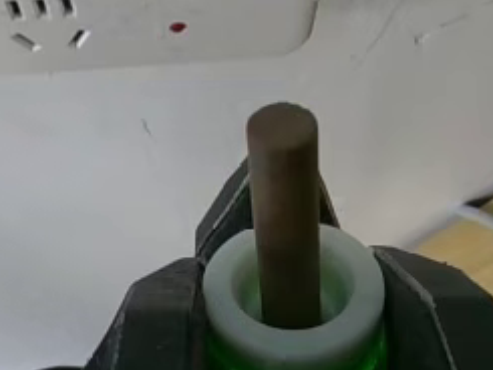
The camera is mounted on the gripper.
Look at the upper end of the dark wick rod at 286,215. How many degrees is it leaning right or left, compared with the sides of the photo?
2 deg left
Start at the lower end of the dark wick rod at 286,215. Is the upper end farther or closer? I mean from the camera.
closer
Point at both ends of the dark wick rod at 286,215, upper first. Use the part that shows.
282,103 and 291,328
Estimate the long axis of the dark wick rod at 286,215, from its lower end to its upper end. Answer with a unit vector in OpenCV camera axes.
[-0.06, -0.82, -0.57]
